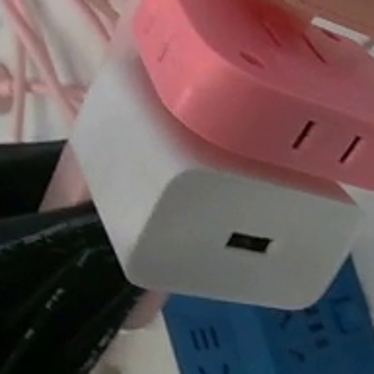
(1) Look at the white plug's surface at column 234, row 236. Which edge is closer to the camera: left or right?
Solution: left
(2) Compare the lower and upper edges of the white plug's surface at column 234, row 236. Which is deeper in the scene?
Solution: lower
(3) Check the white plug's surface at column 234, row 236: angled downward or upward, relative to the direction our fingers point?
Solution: up
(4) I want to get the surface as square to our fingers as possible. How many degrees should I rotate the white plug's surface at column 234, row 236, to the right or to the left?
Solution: turn it 16° left
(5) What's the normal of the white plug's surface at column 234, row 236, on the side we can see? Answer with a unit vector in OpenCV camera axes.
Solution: (0.27, 0.57, -0.78)
